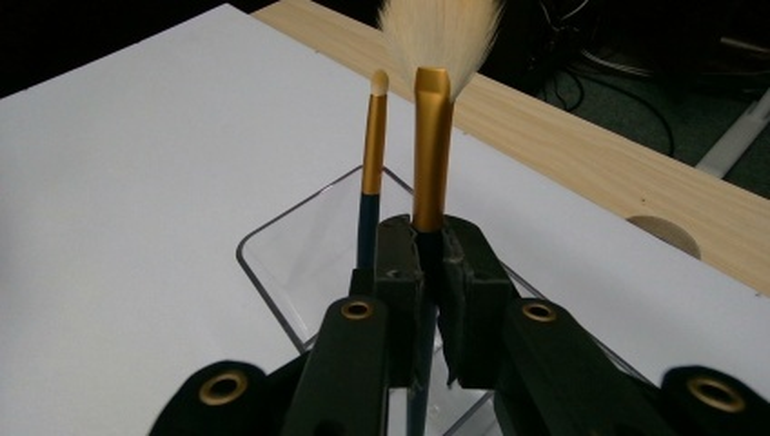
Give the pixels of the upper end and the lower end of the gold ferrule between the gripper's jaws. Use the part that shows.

(437, 68) and (428, 231)

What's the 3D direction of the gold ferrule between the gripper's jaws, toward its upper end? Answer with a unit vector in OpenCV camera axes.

[0.01, -0.93, -0.38]

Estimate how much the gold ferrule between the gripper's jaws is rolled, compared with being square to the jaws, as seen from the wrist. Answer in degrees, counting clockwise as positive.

0

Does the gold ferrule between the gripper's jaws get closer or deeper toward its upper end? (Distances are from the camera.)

Closer.

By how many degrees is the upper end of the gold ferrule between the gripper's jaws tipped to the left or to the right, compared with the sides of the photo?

Right by 3°.

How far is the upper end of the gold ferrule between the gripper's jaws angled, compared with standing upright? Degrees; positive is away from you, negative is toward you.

30

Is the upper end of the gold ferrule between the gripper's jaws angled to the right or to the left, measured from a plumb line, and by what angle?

Right by 5°.

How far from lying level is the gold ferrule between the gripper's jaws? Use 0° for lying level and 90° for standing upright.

60°.

